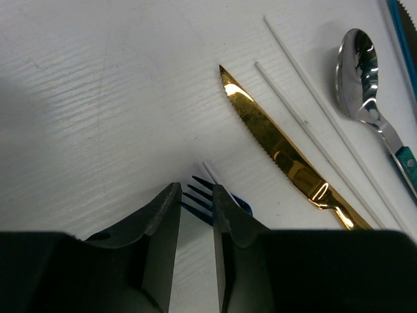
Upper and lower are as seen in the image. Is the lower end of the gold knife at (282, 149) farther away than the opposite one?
Yes.
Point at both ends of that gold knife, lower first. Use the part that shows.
(359, 236) and (213, 72)
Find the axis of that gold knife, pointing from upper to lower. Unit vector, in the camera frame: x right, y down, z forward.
x=0.69, y=0.68, z=0.24
